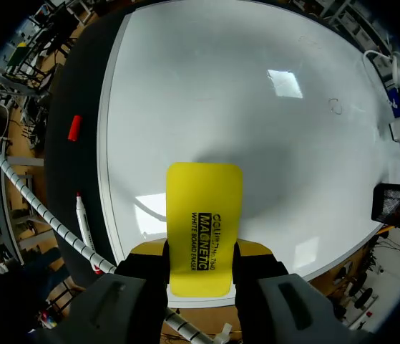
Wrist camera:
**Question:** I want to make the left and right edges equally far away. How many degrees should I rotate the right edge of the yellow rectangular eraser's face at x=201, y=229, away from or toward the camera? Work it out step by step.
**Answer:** Normal (right, down, forward): (0.02, -0.01, -1.00)
Result: Turn it toward the camera by 2 deg.

